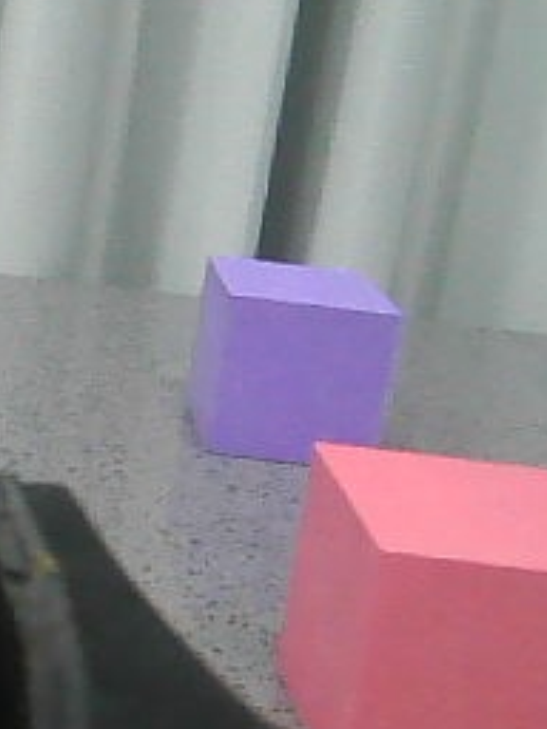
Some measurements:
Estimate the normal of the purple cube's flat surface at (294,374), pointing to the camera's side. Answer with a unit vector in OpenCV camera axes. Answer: [0.18, 0.32, -0.93]
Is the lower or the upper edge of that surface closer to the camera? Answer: Upper.
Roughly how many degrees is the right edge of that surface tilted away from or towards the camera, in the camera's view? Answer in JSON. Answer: {"direction": "away", "degrees": 12}
